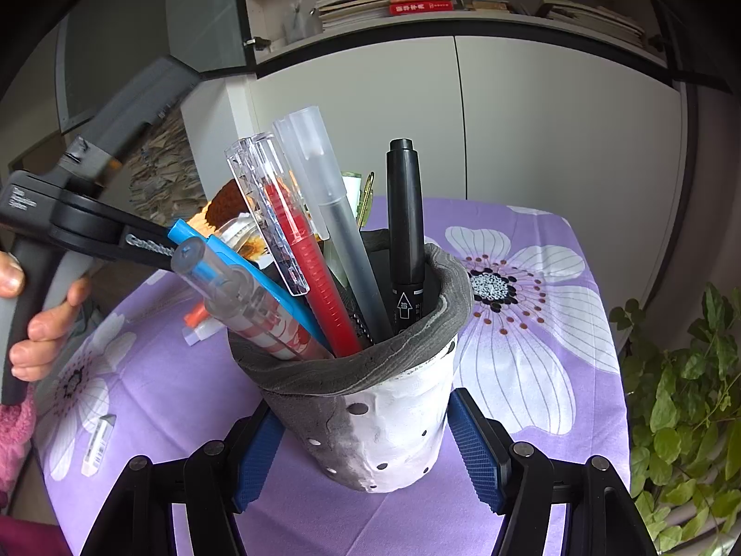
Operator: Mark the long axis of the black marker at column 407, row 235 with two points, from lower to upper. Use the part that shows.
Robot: column 409, row 332 and column 401, row 138
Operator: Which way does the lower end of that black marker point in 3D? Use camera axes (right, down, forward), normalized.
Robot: x=0.05, y=0.98, z=0.20
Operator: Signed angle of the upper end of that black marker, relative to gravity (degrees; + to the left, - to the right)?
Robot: -2
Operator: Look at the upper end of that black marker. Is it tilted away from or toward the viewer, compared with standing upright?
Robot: away
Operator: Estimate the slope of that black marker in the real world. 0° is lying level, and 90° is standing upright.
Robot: 67°
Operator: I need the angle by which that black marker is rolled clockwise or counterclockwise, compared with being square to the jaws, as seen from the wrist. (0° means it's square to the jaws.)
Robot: 3° CCW
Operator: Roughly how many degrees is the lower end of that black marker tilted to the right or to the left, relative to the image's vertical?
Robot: 2° right
